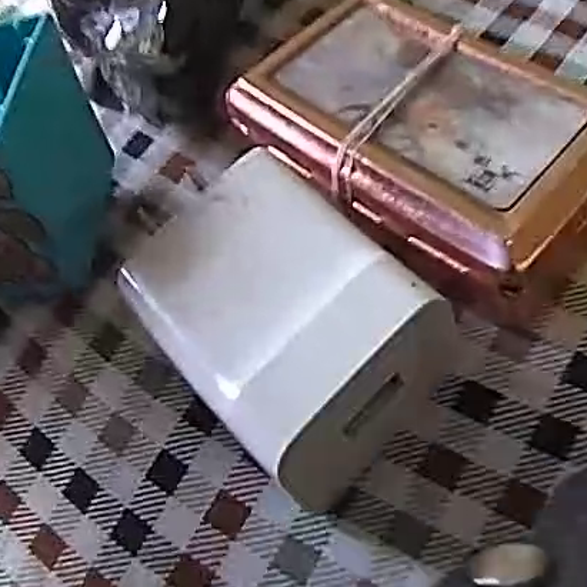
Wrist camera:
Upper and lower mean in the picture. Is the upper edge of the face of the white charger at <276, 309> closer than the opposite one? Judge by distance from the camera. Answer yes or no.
no
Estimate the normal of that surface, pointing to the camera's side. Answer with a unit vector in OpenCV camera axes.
(-0.32, -0.55, -0.77)
